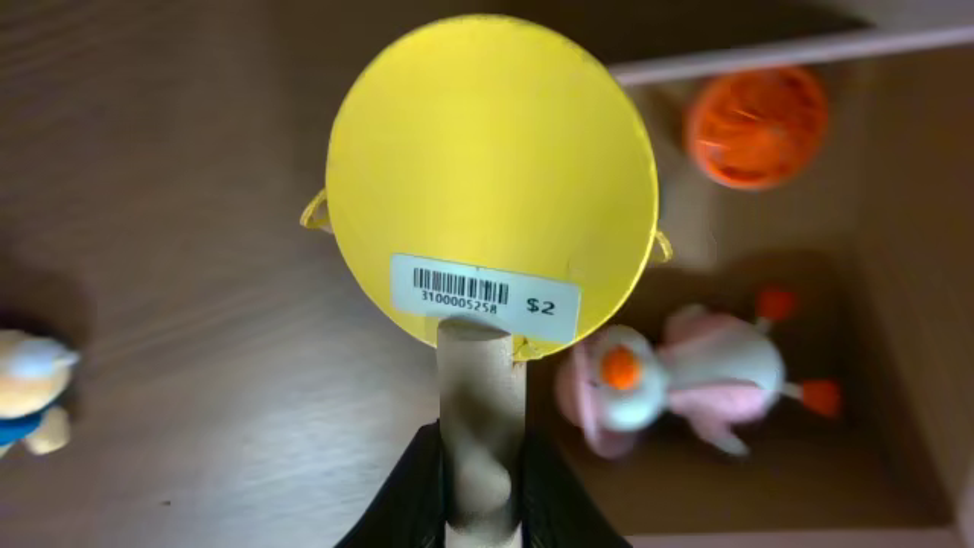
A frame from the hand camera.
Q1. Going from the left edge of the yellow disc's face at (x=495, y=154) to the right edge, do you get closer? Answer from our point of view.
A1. yes

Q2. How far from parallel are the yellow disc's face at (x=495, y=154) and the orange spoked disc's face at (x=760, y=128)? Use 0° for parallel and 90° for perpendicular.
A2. 12 degrees

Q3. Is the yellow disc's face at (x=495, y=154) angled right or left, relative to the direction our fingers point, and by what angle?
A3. 16 degrees left

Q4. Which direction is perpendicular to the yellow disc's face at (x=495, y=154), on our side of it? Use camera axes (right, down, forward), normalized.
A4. (-0.28, 0.31, -0.91)

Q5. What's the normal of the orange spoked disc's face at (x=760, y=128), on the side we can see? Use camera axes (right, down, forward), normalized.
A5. (-0.07, 0.34, -0.94)

